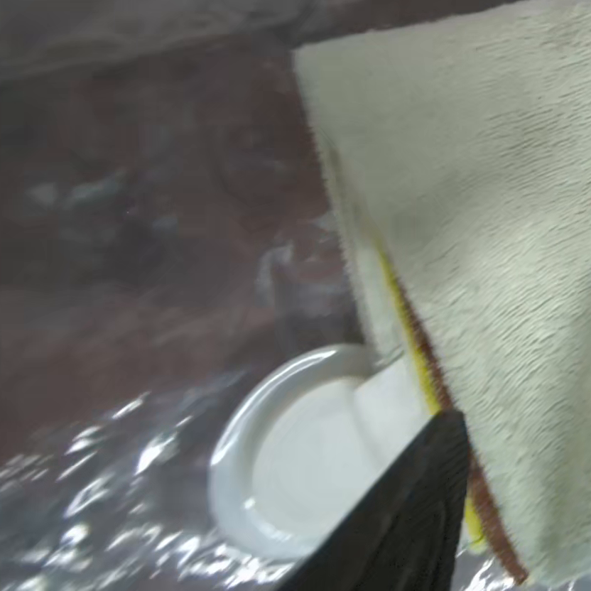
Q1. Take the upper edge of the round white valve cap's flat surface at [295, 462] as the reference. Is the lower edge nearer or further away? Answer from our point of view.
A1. Further away

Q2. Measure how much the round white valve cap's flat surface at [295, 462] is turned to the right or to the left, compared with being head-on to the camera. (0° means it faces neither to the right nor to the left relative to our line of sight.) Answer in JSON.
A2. {"direction": "left", "degrees": 2}

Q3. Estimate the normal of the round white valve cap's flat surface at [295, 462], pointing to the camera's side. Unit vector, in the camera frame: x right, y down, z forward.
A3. (-0.08, 0.19, -0.98)

